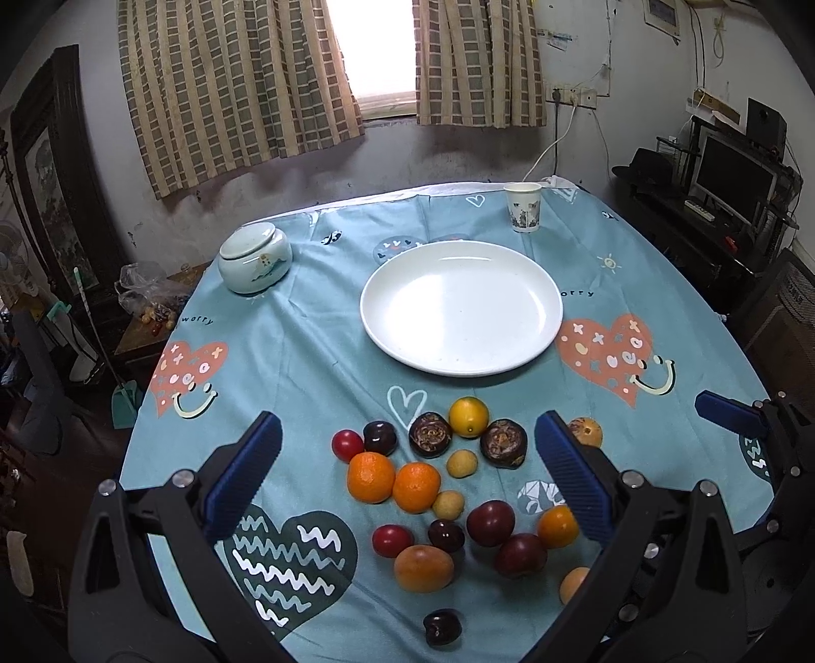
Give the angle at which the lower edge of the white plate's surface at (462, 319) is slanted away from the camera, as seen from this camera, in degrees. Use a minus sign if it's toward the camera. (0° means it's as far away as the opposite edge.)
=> -45
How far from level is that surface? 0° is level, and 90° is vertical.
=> 1 deg
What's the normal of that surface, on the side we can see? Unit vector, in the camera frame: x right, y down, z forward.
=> [-0.10, -0.68, -0.72]
